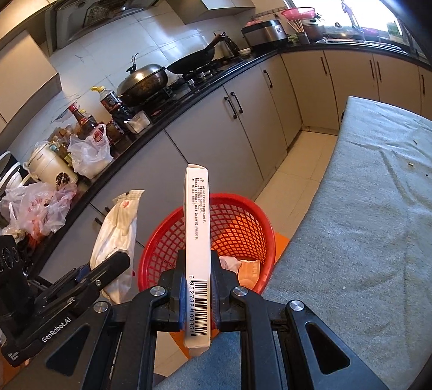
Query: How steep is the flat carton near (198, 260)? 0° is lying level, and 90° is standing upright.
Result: 19 degrees
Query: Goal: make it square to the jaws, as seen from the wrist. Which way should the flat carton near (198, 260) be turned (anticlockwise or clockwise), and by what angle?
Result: 0 degrees
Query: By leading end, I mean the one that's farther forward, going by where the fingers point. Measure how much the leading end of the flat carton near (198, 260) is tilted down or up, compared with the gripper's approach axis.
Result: 54 degrees up
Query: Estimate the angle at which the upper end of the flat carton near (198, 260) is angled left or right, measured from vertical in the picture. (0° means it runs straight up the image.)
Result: 0 degrees
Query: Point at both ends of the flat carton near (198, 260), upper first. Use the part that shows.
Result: (198, 164) and (197, 355)
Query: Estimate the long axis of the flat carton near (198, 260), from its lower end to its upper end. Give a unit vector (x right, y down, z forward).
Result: [-0.04, -0.91, 0.42]
